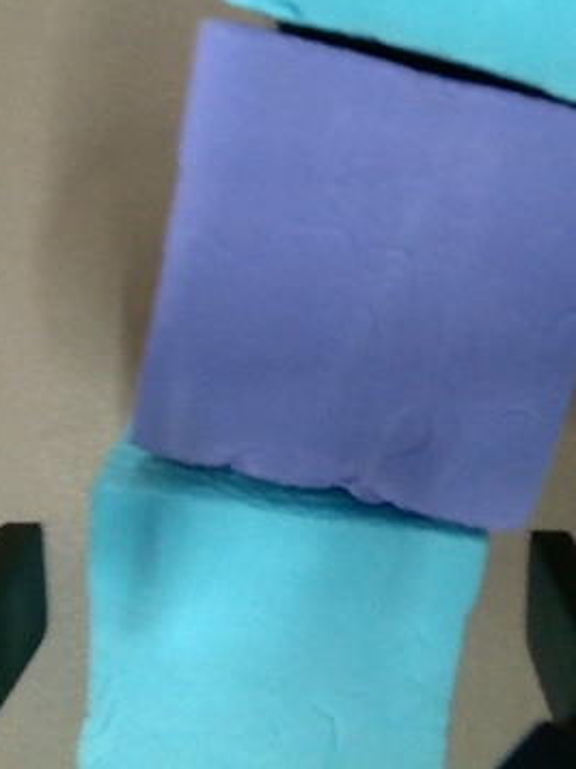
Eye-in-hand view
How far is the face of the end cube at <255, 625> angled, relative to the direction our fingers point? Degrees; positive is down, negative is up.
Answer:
8
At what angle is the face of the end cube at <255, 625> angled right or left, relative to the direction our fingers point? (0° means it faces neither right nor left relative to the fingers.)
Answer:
Left by 1°
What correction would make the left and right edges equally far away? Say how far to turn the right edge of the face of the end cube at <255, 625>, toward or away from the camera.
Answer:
Turn it away from the camera by 8°
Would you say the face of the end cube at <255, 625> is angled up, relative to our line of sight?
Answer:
No
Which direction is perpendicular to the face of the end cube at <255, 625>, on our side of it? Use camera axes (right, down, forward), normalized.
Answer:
x=-0.08, y=0.37, z=-0.93
